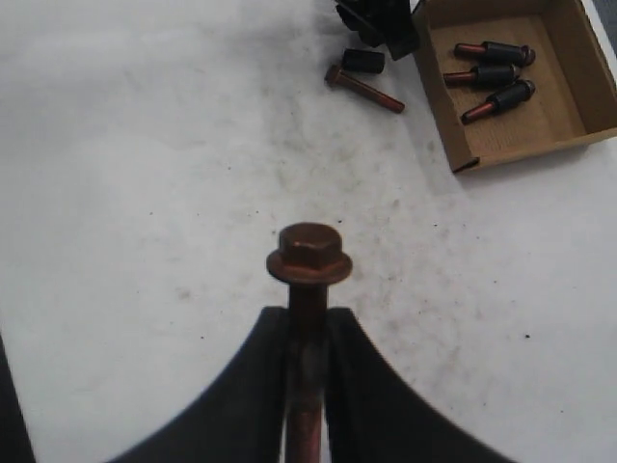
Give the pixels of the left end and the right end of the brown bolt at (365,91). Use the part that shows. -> (327,72) and (403,109)
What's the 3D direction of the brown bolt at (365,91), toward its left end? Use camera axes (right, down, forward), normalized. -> [-0.90, -0.38, -0.19]
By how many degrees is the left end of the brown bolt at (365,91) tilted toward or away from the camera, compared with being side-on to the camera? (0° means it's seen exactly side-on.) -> 10 deg toward the camera
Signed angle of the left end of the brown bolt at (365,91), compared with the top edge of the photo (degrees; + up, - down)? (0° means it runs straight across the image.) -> 26
